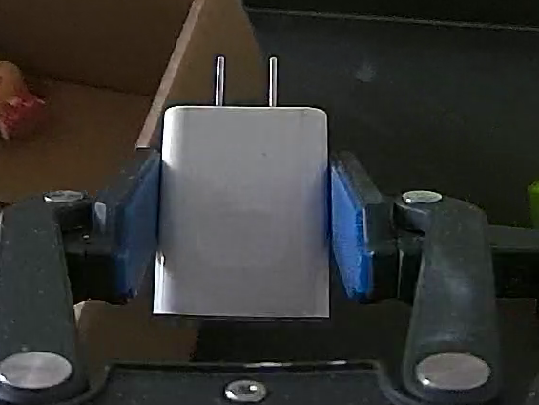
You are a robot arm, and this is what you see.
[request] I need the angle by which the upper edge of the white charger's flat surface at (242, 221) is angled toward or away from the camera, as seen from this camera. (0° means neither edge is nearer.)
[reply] Away from the camera by 4 deg
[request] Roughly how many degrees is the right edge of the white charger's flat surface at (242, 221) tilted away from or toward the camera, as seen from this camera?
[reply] Toward the camera by 2 deg
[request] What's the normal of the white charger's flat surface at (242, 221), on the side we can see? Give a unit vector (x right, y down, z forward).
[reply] (-0.01, -0.09, -1.00)
